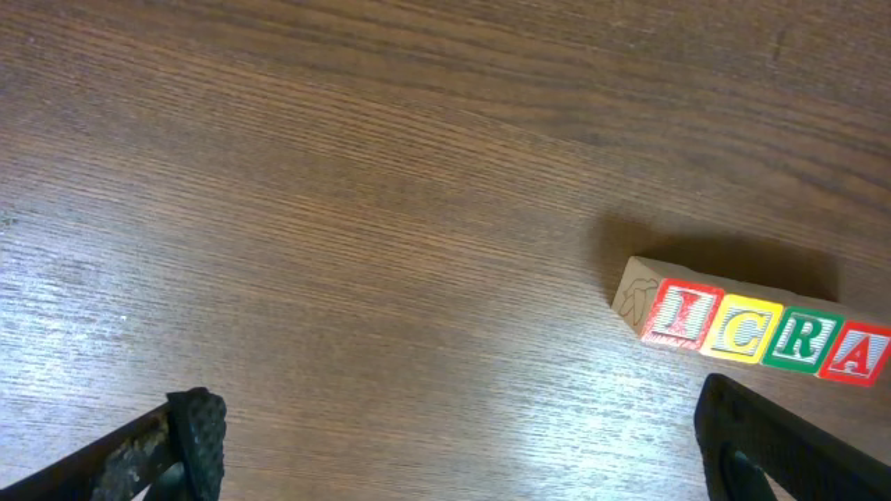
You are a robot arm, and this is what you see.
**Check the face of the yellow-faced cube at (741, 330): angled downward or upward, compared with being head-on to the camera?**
downward

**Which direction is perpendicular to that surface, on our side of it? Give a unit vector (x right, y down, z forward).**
[0.07, 0.31, -0.95]

